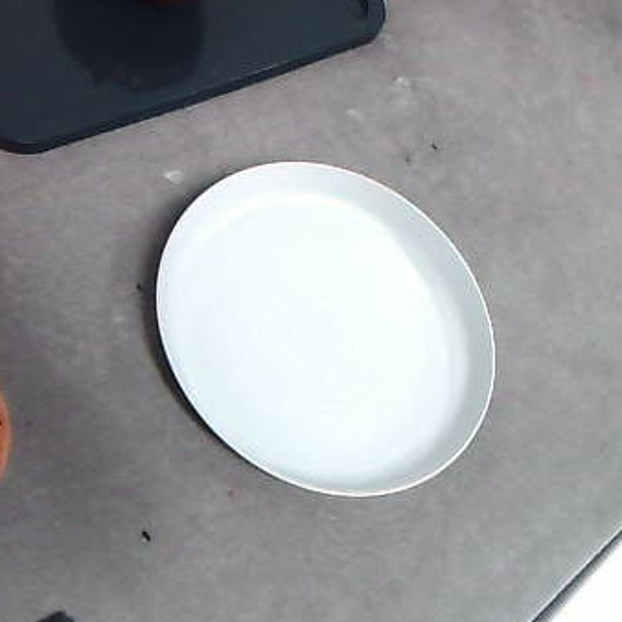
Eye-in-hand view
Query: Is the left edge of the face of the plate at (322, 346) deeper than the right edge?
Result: nope
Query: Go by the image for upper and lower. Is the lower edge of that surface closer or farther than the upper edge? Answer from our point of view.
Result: closer
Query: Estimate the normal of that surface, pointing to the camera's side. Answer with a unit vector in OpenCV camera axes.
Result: x=0.34, y=-0.42, z=-0.84
